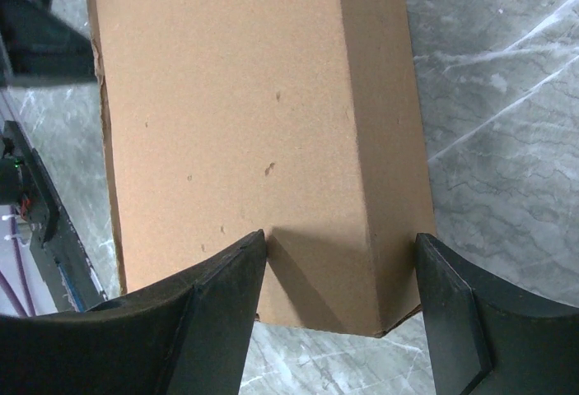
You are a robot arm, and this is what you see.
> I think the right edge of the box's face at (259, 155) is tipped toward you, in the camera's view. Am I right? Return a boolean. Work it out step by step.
Normal (right, down, forward): [-0.70, 0.06, -0.71]
Result: True
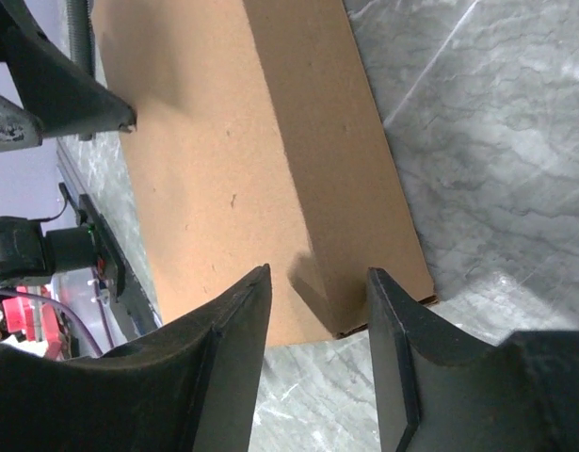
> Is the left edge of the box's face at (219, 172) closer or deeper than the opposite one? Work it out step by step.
Normal (right, down, forward): [-0.80, 0.14, -0.59]
Result: Deeper.
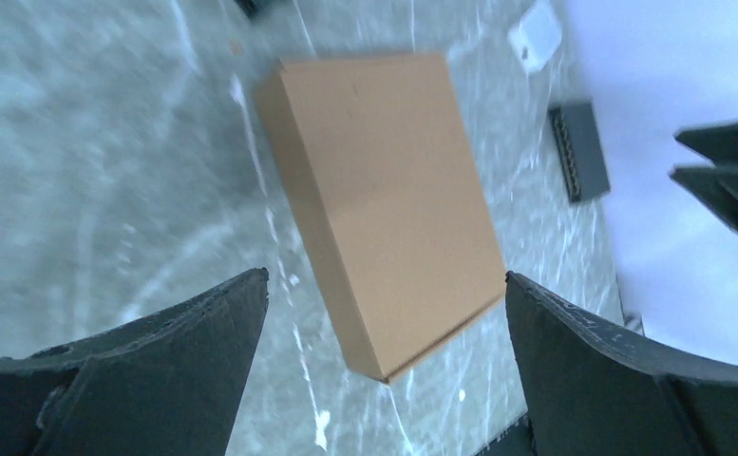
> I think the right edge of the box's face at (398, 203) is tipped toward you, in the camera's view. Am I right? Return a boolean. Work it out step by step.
Normal (right, down, forward): [0.56, -0.10, -0.82]
Result: False
